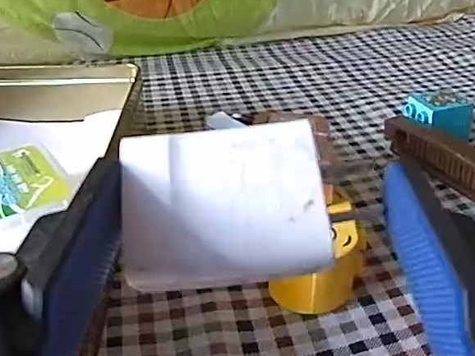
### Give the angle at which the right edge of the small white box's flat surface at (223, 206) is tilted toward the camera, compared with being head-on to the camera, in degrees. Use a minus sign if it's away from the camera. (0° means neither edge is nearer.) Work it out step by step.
Normal (right, down, forward): [-0.03, -0.28, -0.96]
Result: 3

